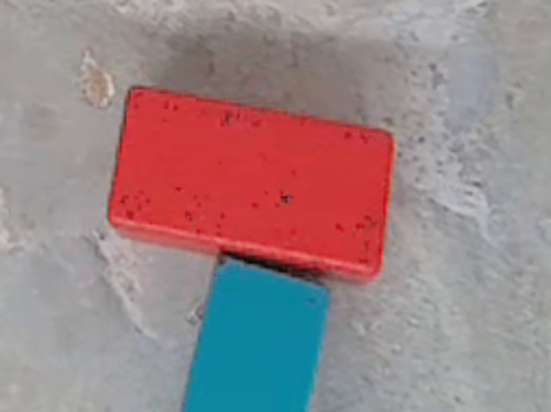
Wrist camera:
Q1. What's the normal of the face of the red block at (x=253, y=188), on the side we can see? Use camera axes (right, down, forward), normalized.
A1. [0.02, -0.11, -0.99]

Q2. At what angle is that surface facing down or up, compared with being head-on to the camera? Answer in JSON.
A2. {"direction": "up", "degrees": 7}

